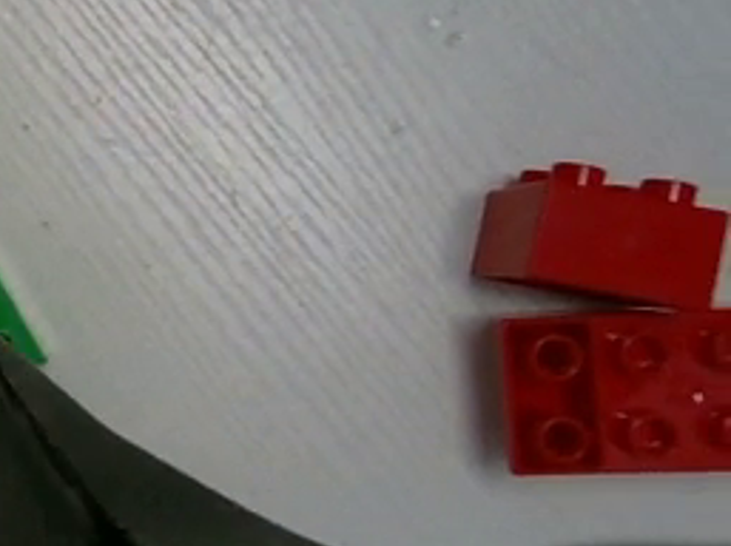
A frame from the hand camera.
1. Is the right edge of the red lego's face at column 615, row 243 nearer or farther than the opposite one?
farther
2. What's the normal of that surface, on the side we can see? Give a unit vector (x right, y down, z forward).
x=0.26, y=-0.03, z=-0.96
